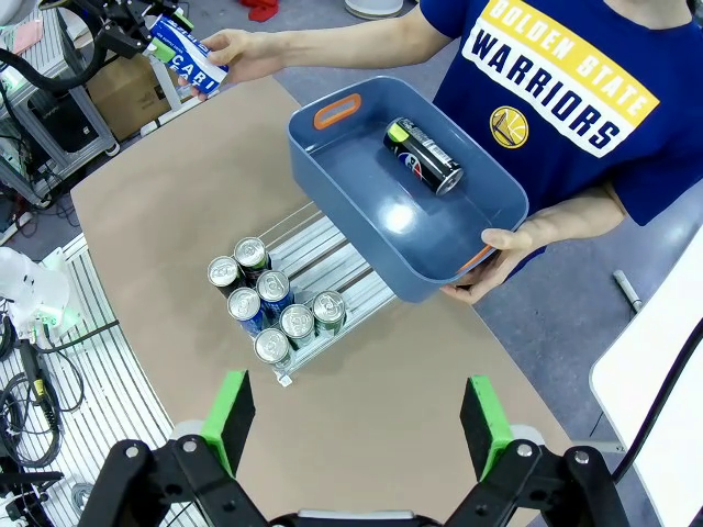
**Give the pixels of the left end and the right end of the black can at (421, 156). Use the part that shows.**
(389, 125) and (452, 187)

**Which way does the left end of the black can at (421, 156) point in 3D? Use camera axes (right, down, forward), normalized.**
x=-0.63, y=-0.74, z=0.22

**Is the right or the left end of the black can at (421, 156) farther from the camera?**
Left.

